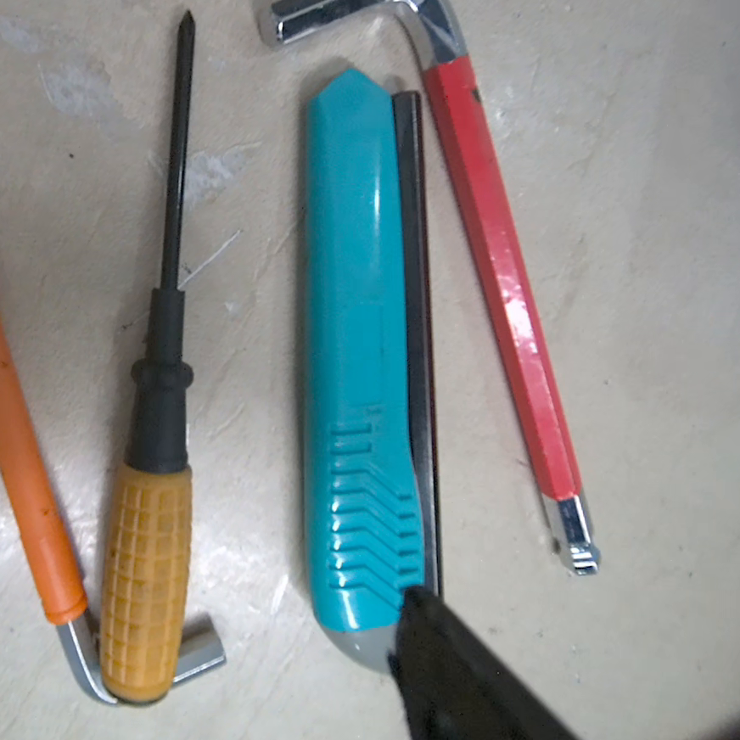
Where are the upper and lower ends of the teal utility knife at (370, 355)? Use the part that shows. (365, 68) and (374, 668)
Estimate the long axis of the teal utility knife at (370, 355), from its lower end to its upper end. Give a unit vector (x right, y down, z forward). x=0.00, y=-0.98, z=-0.19
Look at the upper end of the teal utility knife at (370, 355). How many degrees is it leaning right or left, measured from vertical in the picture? Left by 1 deg
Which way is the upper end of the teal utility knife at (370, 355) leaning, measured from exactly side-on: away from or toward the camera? Toward
